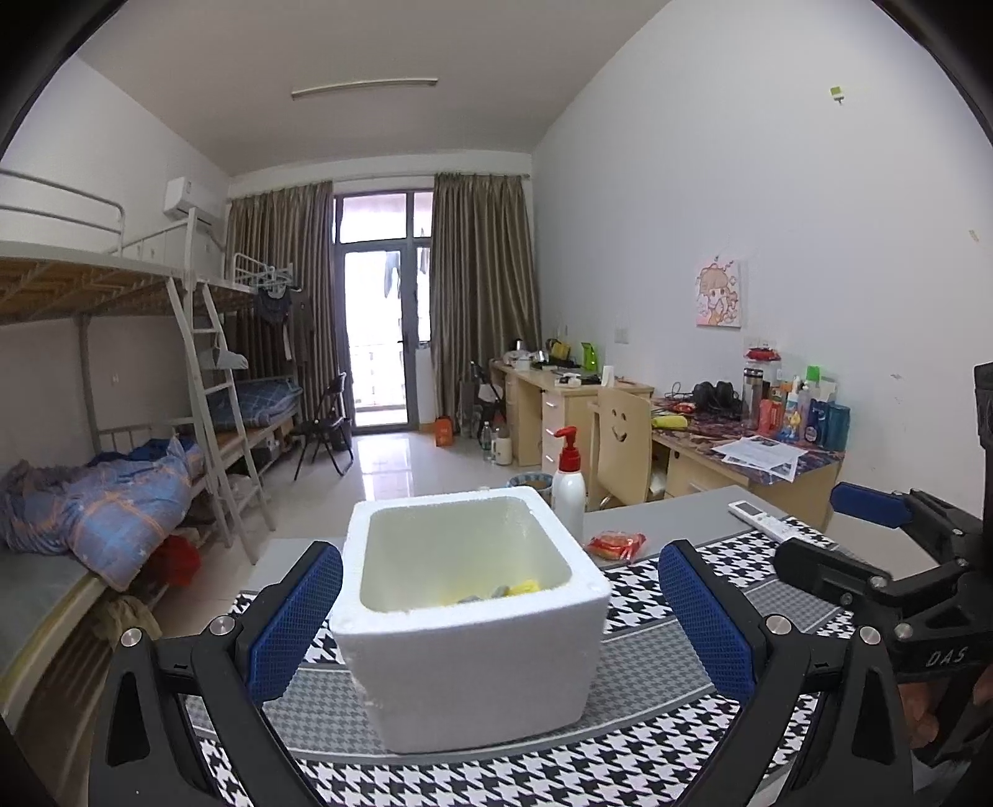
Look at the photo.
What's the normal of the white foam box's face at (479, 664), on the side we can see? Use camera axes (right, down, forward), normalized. [0.22, 0.19, -0.96]
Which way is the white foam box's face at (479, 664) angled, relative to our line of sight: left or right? right
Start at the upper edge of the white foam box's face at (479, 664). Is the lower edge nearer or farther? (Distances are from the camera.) farther
